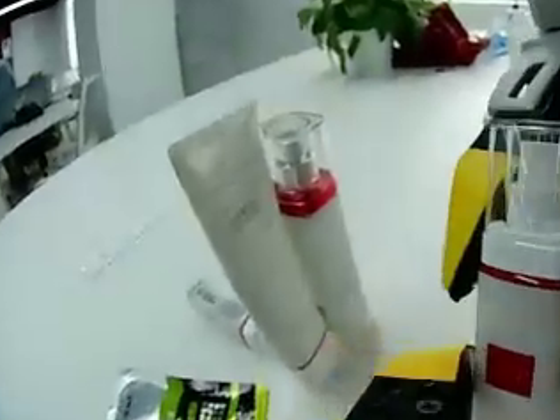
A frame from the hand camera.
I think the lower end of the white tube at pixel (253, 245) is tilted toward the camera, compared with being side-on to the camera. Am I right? nope
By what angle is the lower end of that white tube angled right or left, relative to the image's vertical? right by 24 deg
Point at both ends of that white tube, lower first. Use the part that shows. (317, 362) and (209, 119)
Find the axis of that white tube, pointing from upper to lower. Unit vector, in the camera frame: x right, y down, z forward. x=0.30, y=0.83, z=0.46
